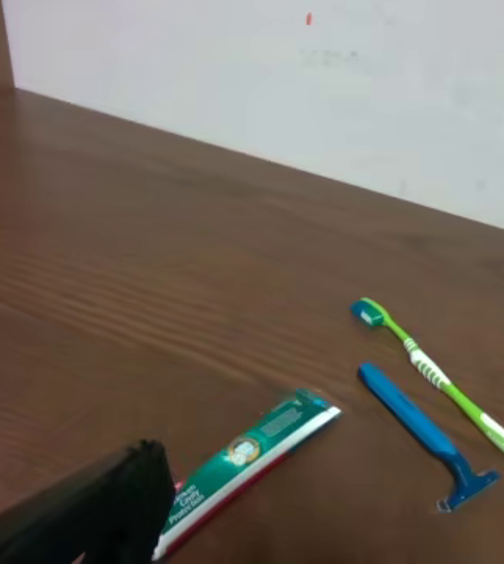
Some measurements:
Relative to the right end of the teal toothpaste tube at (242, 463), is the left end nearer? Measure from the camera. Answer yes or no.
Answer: yes
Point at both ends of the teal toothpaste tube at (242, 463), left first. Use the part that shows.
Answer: (144, 547) and (324, 392)
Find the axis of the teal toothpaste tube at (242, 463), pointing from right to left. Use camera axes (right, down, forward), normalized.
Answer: [-0.67, 0.32, -0.67]
